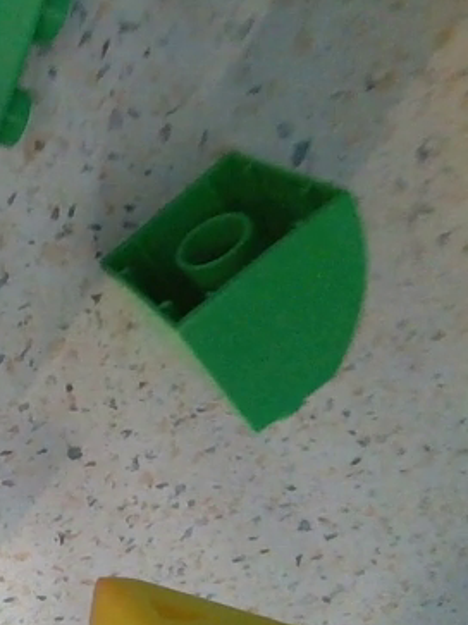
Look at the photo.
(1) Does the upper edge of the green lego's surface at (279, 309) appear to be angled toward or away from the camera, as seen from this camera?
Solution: toward
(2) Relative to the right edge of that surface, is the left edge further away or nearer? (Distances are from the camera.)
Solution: nearer
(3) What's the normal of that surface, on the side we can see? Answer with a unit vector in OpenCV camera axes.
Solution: (0.50, 0.39, -0.77)
